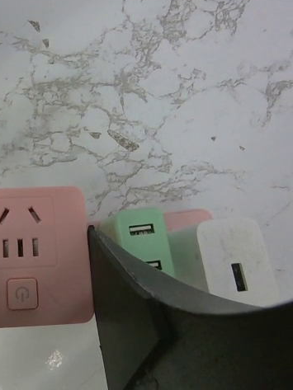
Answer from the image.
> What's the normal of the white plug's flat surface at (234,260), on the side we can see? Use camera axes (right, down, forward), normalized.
[0.35, -0.21, -0.91]
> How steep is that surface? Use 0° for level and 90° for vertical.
2 degrees
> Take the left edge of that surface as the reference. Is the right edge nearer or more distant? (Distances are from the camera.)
More distant
